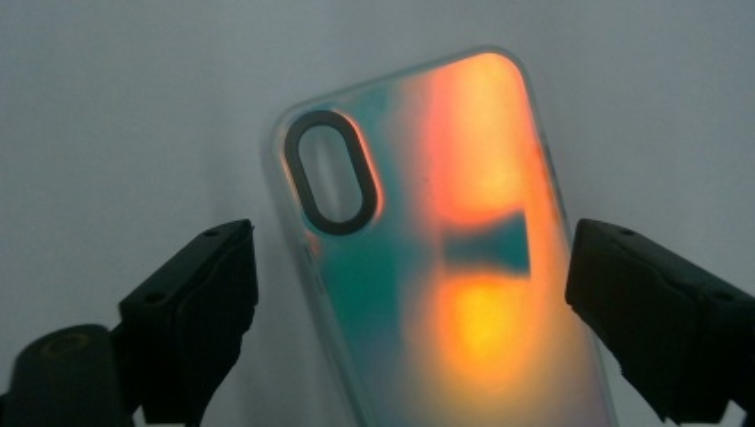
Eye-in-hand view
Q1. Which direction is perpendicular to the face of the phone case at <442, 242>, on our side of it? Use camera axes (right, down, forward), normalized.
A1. x=0.13, y=0.10, z=-0.99

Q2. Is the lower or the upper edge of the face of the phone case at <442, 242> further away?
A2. Lower

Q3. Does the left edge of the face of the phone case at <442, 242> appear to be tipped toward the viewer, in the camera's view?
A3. Yes

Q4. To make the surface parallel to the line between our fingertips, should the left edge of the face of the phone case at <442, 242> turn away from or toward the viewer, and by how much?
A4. Turn it away from the viewer by 7 degrees

